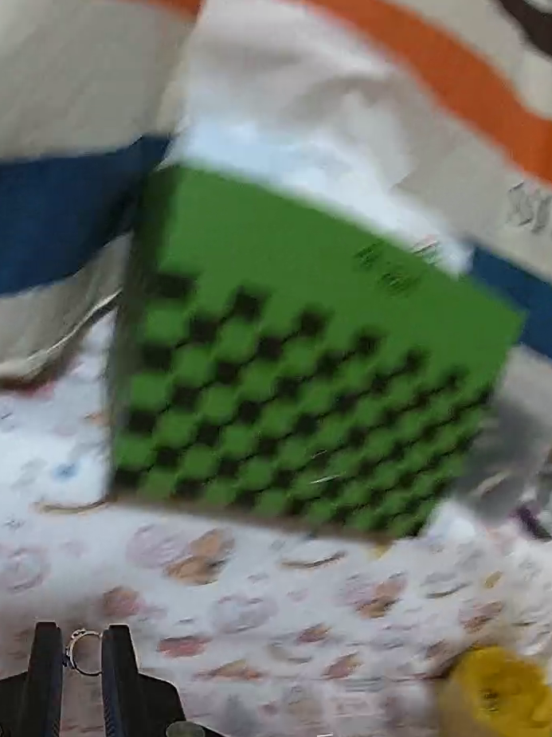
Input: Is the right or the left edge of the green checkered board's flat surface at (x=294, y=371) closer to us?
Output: left
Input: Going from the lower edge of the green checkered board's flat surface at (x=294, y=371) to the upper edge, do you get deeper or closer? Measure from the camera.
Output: closer
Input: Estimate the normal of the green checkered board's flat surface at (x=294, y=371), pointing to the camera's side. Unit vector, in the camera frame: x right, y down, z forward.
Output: [0.33, 0.34, -0.88]
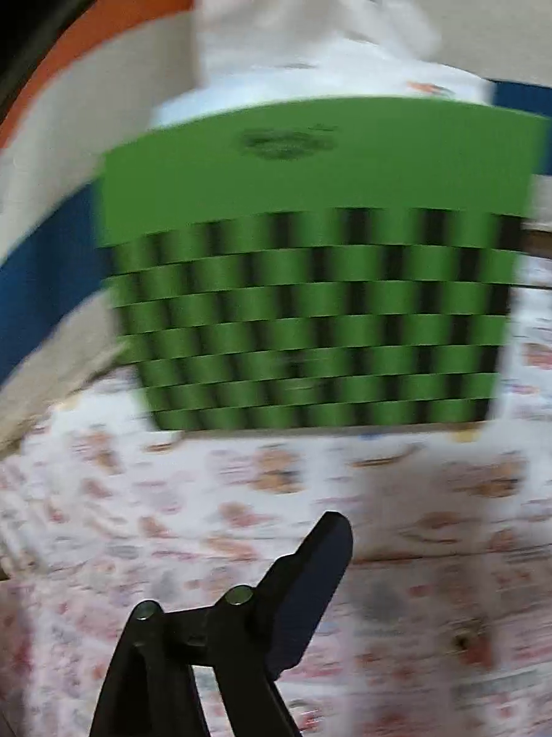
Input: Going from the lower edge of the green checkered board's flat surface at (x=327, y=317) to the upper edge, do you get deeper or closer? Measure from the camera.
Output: closer
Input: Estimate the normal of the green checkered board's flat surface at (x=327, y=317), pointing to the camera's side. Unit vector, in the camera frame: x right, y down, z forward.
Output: [-0.22, 0.51, -0.83]
